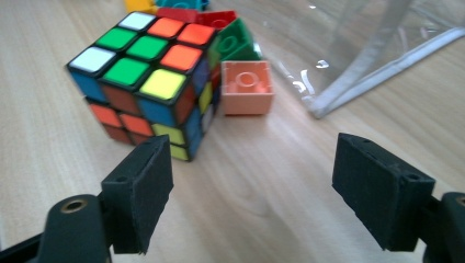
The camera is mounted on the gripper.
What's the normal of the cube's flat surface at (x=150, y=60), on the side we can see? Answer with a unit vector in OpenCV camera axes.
[0.04, -0.53, -0.85]

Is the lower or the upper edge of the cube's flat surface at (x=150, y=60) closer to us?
The lower edge.

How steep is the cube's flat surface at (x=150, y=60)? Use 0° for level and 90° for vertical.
2°.

